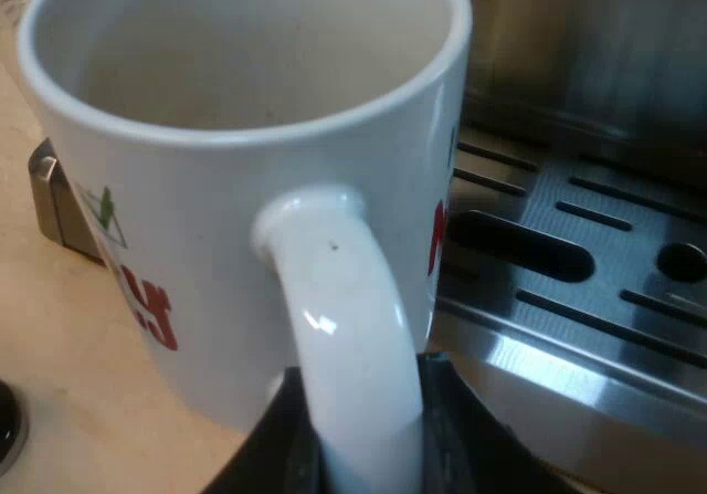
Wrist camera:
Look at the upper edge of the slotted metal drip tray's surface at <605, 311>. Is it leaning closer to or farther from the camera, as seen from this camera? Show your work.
Normal (right, down, forward): x=-0.05, y=-0.64, z=-0.77
Result: Farther.
